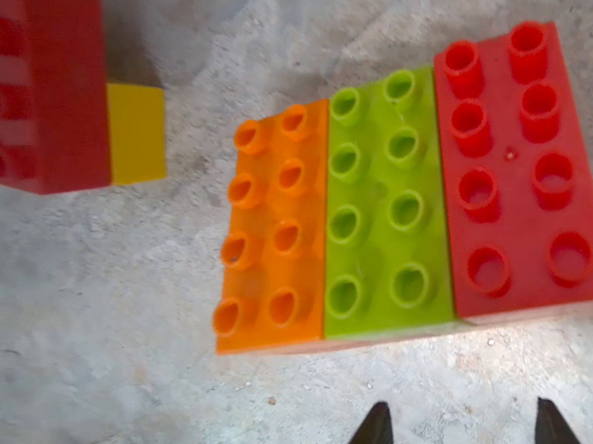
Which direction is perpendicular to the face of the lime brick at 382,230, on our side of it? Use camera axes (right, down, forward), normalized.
(-0.63, -0.23, -0.74)

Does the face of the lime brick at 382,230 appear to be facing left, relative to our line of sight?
yes

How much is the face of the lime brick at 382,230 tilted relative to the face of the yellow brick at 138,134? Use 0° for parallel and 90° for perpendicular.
79 degrees

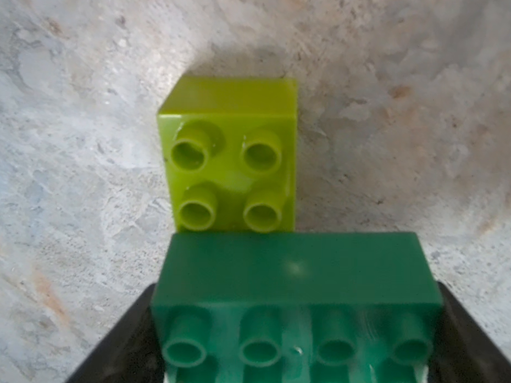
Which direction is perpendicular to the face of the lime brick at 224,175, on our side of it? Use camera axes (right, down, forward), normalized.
(-0.03, 0.58, -0.81)

